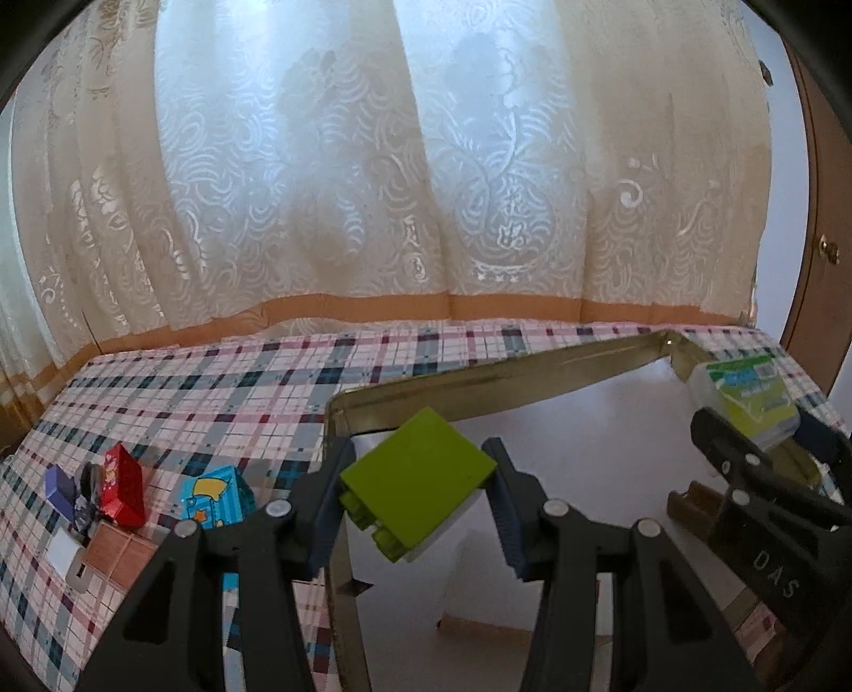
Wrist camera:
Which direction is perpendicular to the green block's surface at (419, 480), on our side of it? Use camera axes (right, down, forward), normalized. x=0.07, y=-0.70, z=-0.71
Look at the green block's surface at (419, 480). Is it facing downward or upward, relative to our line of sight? up
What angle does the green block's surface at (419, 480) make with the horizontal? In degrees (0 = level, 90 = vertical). 16 degrees
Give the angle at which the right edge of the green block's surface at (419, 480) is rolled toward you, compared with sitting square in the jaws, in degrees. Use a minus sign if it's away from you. -2
